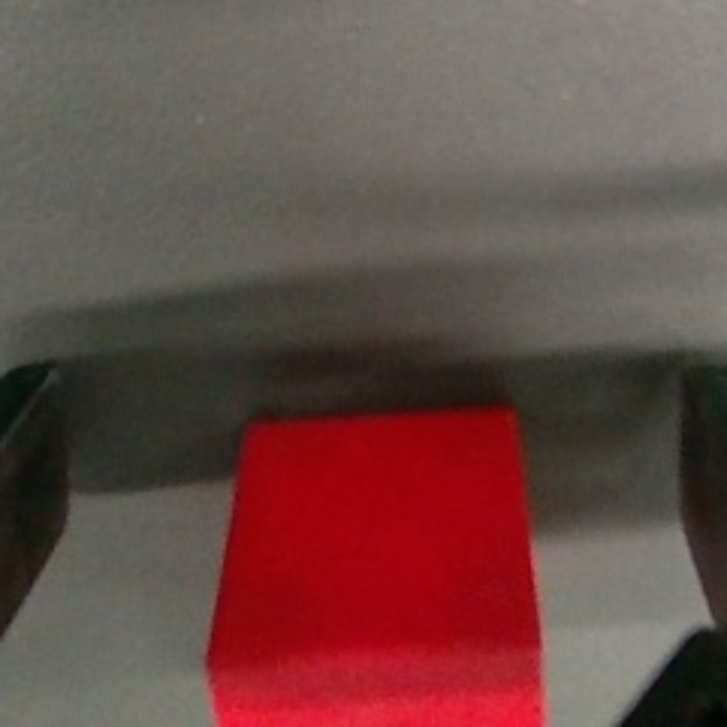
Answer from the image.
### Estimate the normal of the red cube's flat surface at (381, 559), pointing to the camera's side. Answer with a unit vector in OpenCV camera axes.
[-0.09, -0.78, -0.62]

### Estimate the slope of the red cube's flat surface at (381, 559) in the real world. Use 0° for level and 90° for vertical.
90 degrees.

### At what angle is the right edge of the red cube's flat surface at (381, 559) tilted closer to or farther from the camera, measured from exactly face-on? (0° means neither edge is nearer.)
6 degrees closer.

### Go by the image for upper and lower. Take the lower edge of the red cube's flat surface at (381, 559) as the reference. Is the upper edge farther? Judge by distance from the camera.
Yes.

